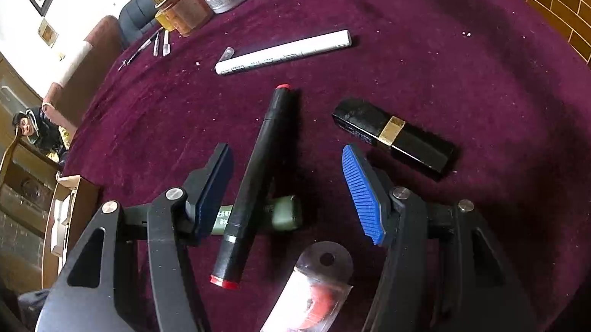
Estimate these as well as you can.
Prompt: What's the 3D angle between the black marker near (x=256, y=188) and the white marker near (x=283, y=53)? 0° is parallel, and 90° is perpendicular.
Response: 88 degrees

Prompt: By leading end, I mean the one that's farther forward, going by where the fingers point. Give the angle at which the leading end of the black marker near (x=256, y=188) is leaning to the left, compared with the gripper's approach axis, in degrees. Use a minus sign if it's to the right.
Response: -15

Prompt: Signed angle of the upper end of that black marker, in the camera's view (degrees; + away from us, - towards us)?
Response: 25

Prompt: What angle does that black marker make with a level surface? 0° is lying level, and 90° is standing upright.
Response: 11 degrees

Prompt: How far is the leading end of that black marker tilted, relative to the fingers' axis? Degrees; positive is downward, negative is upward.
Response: -28

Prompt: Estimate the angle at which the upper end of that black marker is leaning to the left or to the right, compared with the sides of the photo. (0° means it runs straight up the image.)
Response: 19 degrees right

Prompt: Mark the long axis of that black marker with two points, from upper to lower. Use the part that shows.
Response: (x=290, y=85) and (x=222, y=287)

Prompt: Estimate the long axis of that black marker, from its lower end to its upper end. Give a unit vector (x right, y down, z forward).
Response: (0.21, -0.86, 0.47)

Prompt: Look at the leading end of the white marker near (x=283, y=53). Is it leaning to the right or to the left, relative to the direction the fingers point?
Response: Left

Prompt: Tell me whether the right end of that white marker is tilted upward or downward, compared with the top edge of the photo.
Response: Up

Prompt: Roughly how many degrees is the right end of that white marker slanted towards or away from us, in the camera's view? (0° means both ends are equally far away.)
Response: 29 degrees towards

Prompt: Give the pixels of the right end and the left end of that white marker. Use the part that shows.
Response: (x=351, y=37) and (x=215, y=70)

